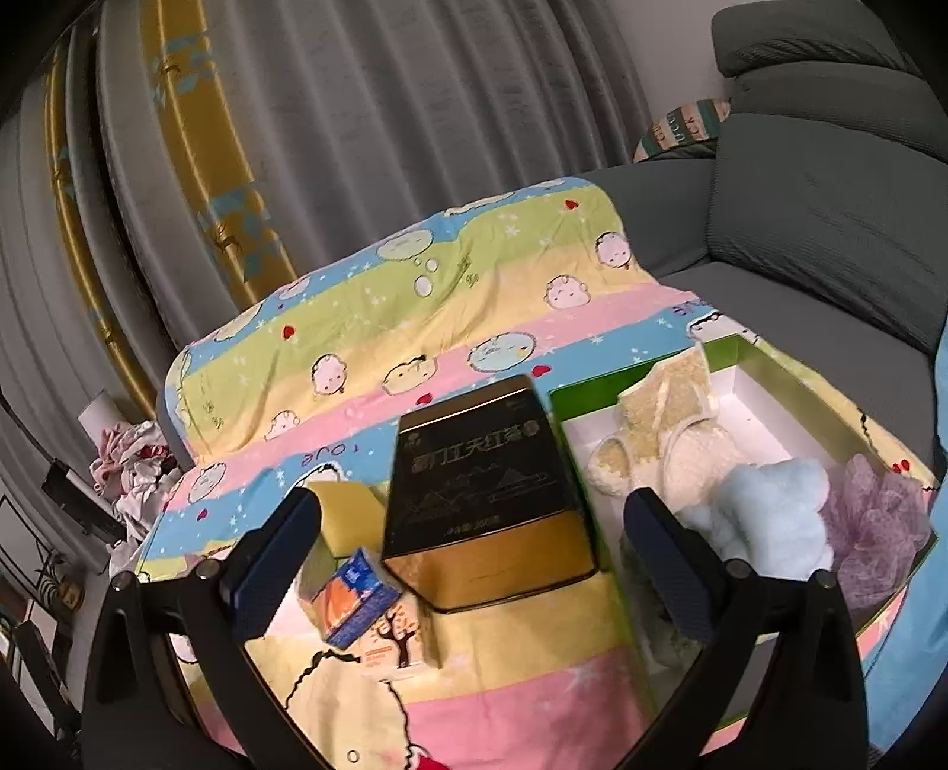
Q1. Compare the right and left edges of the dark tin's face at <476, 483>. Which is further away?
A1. Left.

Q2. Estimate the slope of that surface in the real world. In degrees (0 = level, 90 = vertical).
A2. 1°.

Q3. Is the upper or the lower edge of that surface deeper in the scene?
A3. Upper.

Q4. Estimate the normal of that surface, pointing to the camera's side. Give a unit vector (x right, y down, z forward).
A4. x=-0.34, y=-0.79, z=-0.52

